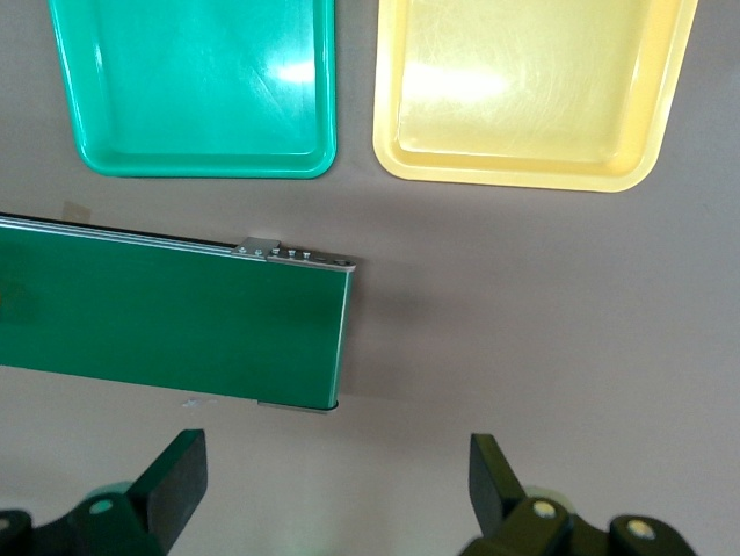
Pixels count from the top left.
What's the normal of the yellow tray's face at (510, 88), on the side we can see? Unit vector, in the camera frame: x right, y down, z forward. (-0.04, 0.32, -0.95)
